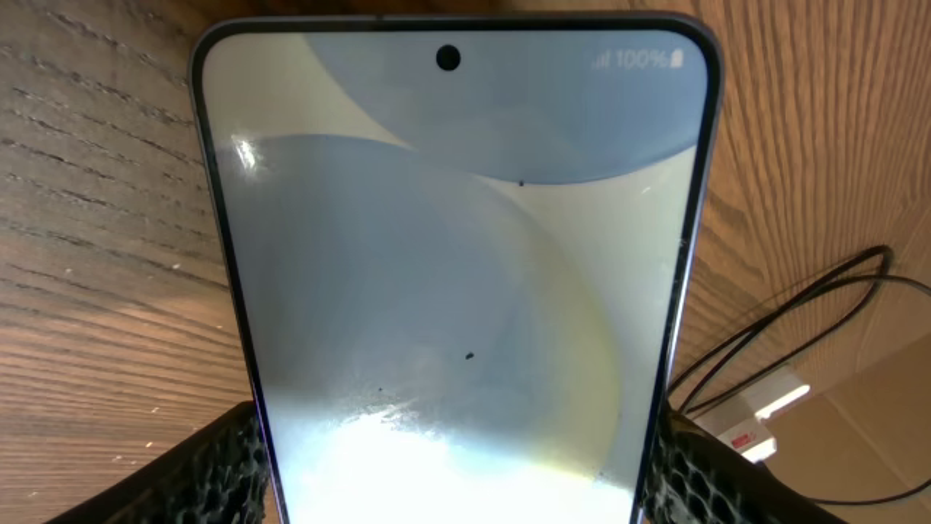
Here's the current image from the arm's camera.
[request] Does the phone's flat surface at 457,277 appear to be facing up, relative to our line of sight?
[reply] no
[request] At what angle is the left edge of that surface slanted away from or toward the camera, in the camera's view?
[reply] 5° away from the camera
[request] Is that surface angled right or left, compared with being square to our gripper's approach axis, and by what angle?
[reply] 3° left
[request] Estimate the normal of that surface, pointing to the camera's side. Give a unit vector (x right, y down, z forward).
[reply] [-0.06, 0.36, -0.93]
